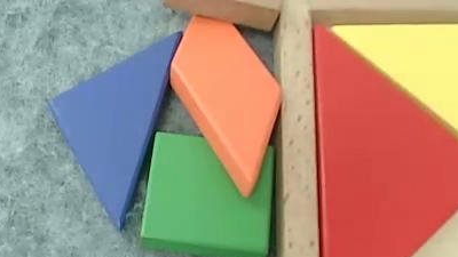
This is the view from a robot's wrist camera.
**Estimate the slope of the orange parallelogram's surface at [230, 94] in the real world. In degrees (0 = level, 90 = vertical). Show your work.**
Normal (right, down, forward): [0.11, -0.59, -0.80]
Up: [0.14, -0.45, -0.88]
Result: 9 deg

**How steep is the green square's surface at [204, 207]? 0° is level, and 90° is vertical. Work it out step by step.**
Normal (right, down, forward): [0.17, -0.49, -0.85]
Up: [0.14, -0.45, -0.88]
Result: 3 deg

